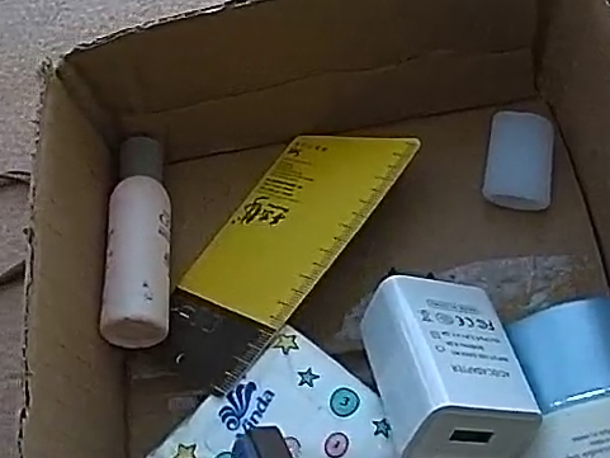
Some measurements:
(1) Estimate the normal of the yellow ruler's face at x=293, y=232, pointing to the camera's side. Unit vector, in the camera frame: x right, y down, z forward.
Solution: x=-0.42, y=-0.66, z=-0.62
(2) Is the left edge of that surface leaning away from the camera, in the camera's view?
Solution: yes
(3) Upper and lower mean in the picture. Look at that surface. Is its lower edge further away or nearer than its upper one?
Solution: nearer
